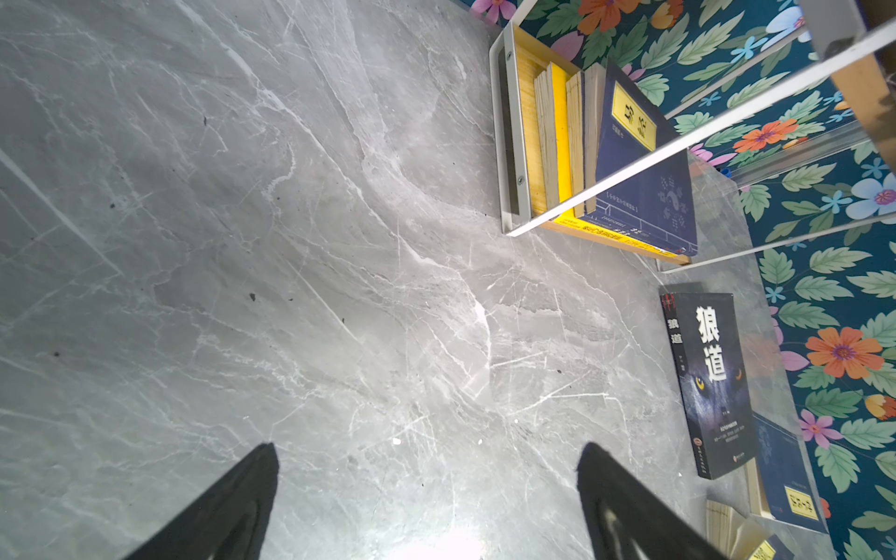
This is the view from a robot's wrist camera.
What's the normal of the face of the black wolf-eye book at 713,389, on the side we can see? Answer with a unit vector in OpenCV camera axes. [0.50, -0.21, -0.84]
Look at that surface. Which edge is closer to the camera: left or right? The left edge
